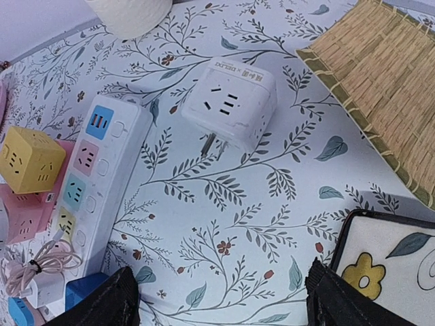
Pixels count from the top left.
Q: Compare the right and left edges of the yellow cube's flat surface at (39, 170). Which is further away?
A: right
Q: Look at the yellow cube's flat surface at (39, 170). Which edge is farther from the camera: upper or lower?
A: lower
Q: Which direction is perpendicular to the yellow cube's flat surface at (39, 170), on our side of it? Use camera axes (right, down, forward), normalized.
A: [0.86, 0.51, -0.06]
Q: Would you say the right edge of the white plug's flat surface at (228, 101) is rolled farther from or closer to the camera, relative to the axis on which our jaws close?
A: closer
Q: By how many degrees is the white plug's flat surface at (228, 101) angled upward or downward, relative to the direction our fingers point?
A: 33° up
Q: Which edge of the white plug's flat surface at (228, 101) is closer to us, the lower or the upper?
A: lower
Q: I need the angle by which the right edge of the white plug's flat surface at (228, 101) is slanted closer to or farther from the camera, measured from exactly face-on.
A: 15° closer
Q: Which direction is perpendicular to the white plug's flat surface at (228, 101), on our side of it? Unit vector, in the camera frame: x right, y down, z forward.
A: [-0.29, -0.12, -0.95]
